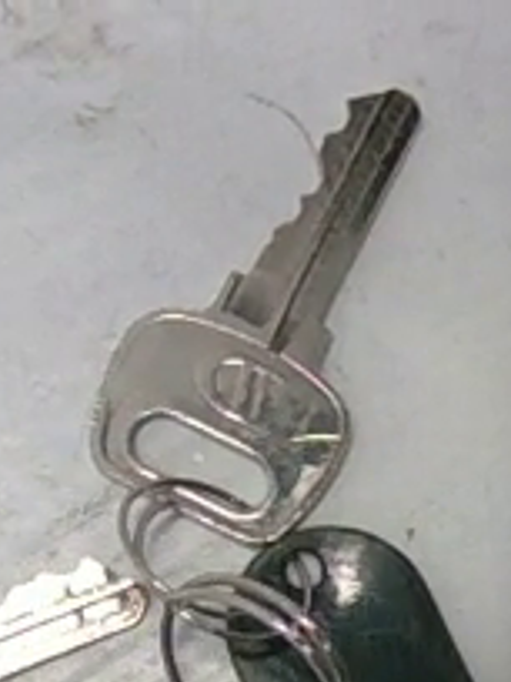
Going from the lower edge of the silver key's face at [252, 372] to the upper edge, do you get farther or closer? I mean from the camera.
Farther

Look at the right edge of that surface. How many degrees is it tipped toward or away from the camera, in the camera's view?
Away from the camera by 1 degree

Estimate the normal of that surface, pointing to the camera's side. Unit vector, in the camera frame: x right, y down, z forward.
x=0.03, y=-0.33, z=-0.95

